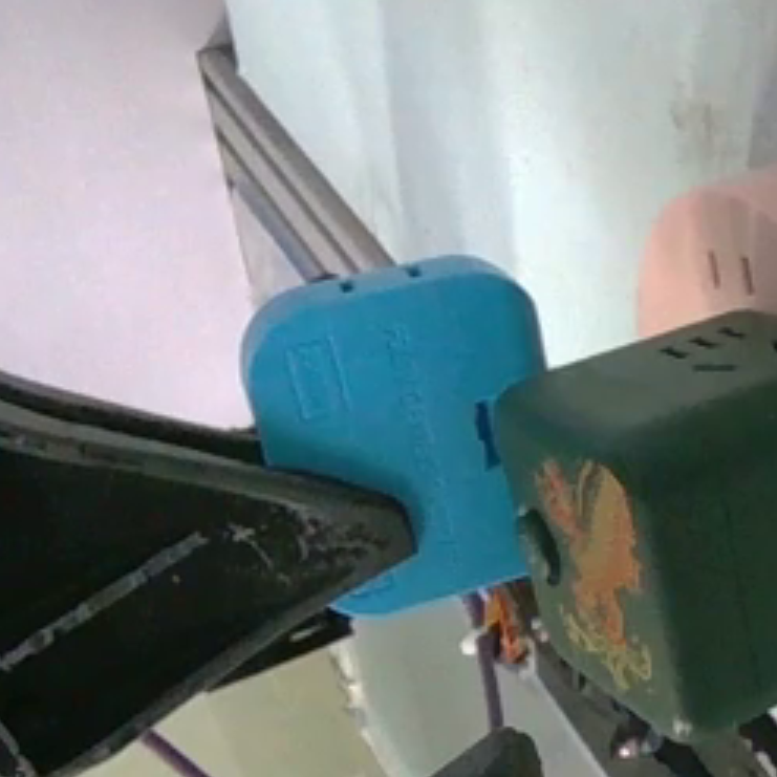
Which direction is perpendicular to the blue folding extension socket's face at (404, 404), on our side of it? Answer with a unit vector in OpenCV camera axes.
[0.18, 0.24, -0.95]
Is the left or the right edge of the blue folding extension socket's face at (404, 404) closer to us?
The left edge.
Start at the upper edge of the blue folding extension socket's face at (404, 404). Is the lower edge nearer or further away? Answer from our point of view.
Further away.
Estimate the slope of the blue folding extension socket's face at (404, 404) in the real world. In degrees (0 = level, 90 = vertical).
81°.
